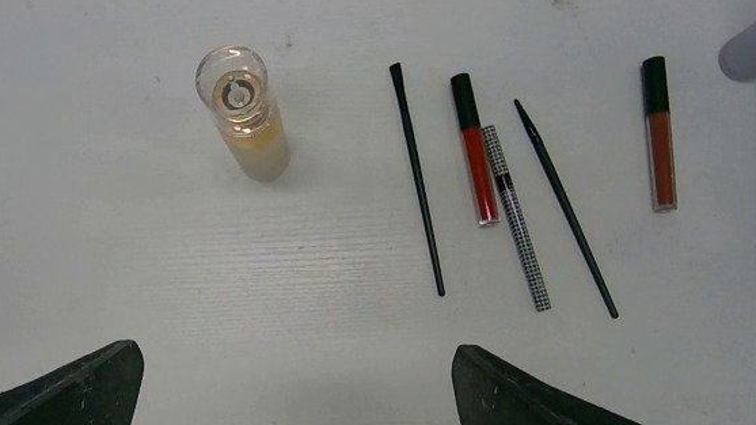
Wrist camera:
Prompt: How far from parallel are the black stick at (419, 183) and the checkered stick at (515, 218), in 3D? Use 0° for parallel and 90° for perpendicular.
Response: 5 degrees

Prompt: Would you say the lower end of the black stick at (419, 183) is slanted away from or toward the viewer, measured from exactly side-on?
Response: Toward the viewer

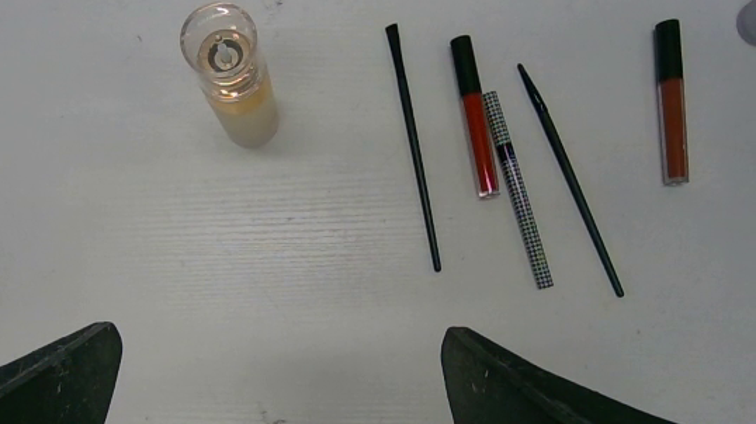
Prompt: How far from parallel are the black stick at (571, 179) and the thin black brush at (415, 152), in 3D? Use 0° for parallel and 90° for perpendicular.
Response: 11 degrees

